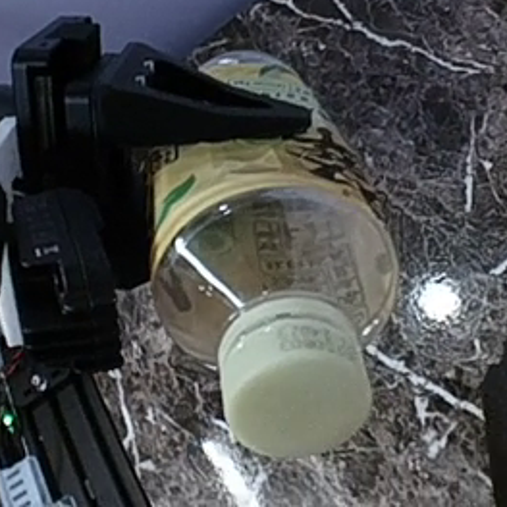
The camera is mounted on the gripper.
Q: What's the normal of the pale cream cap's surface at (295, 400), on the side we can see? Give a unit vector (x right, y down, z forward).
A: [0.08, 0.34, -0.94]
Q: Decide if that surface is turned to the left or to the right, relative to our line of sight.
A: right
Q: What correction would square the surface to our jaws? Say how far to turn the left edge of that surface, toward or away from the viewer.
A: turn it away from the viewer by 4 degrees
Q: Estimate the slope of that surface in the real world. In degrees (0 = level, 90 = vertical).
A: 55 degrees
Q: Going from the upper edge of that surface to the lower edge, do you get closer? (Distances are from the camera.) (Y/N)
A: N
